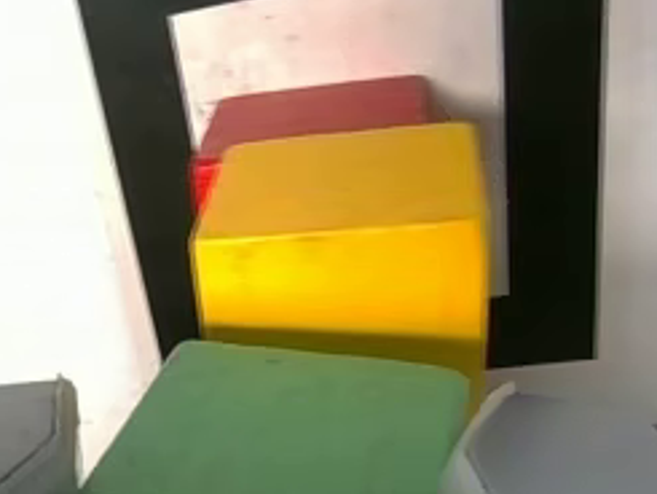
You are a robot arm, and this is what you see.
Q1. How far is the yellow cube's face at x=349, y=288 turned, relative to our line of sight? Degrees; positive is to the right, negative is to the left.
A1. -6

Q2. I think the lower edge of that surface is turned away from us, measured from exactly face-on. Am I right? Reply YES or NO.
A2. YES

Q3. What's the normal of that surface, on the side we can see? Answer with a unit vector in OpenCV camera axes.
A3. (-0.12, 0.31, -0.94)

